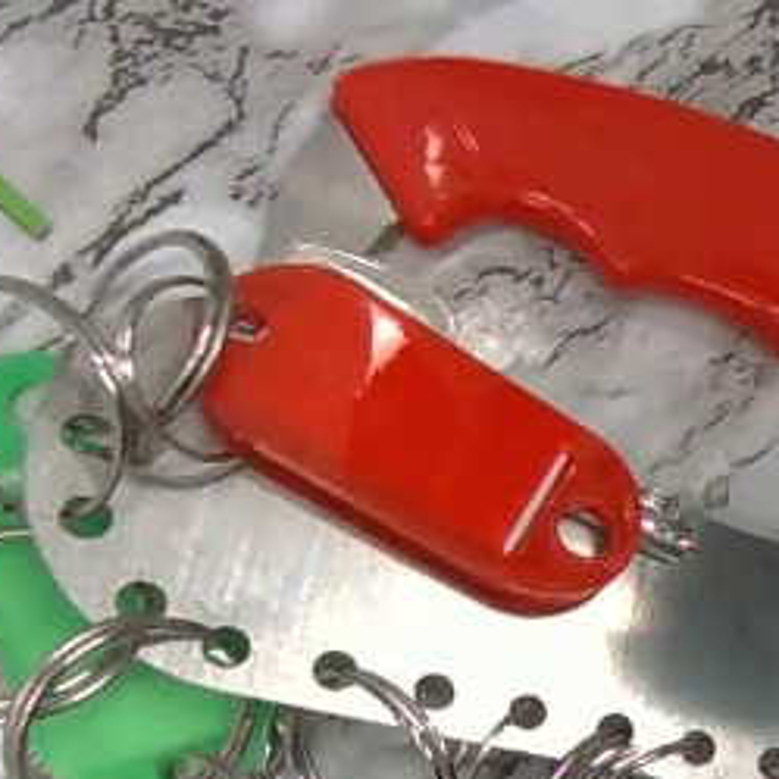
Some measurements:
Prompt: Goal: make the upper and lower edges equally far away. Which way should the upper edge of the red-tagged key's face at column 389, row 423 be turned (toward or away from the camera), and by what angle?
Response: turn it 16° toward the camera

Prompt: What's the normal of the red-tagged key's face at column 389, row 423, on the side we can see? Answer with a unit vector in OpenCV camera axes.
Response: x=0.10, y=-0.30, z=-0.95

